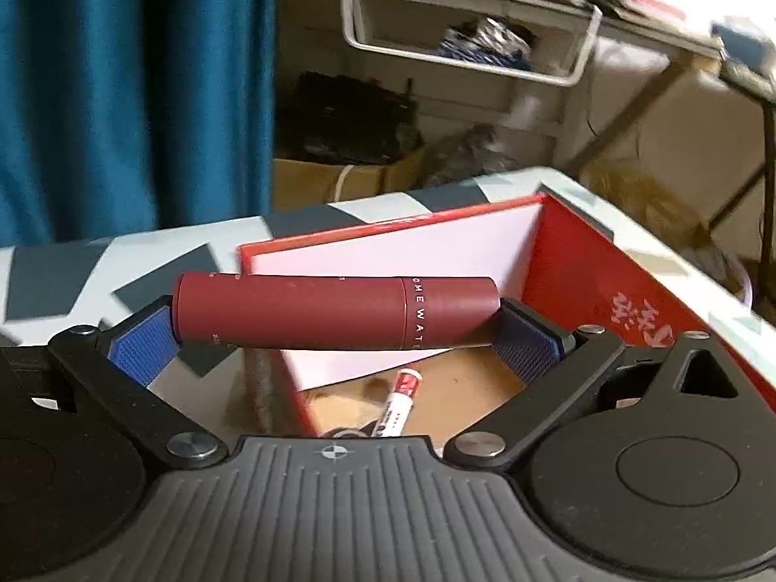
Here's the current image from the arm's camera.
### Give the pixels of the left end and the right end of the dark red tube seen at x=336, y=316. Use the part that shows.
x=171, y=305 and x=501, y=317

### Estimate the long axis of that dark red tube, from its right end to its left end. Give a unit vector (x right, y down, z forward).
(-0.99, -0.02, -0.14)

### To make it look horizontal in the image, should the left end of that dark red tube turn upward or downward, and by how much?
Turn it 2° down.

